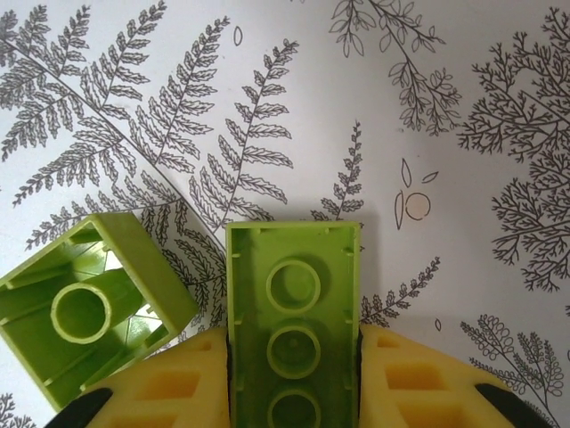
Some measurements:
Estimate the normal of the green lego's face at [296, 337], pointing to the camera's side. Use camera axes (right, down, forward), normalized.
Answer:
(0.01, 0.02, -1.00)
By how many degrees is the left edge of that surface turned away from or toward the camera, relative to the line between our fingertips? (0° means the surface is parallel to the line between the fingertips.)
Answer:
1 degree toward
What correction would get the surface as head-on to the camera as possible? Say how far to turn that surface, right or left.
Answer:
Turn it 3 degrees left
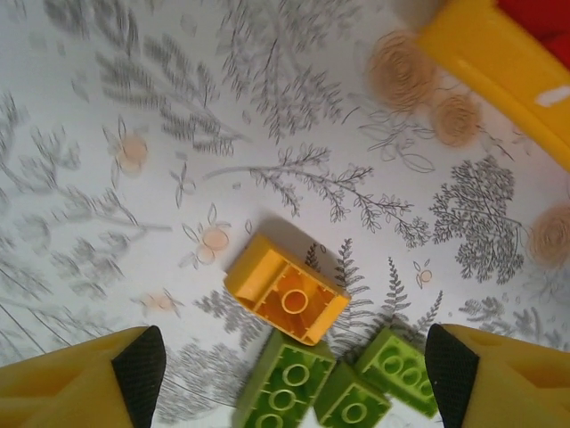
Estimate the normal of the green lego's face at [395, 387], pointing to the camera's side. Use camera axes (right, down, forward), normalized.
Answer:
(0.18, 0.18, -0.97)
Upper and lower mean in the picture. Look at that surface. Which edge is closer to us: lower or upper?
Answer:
Upper
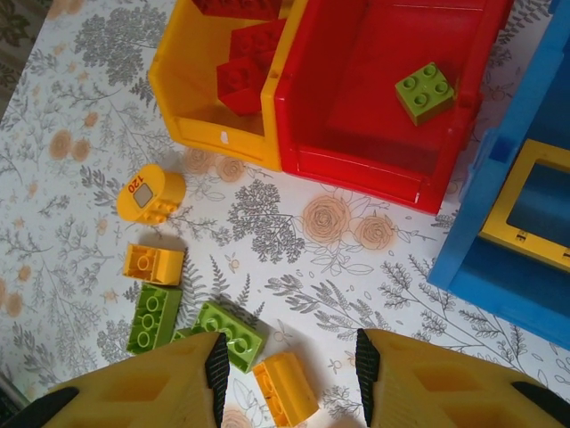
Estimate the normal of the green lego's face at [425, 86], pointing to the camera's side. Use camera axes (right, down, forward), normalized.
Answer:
(-0.42, -0.13, -0.90)
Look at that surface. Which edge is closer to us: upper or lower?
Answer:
Lower
